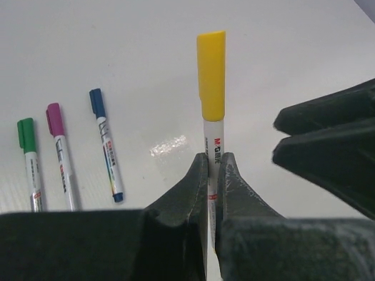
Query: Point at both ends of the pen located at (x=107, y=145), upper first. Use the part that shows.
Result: (x=94, y=89) and (x=120, y=201)
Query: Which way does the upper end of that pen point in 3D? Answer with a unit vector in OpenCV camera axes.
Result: x=-0.32, y=-0.90, z=0.31
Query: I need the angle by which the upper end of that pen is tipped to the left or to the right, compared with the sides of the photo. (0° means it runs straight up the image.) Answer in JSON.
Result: {"direction": "left", "degrees": 13}
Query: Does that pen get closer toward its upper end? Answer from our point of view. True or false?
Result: false
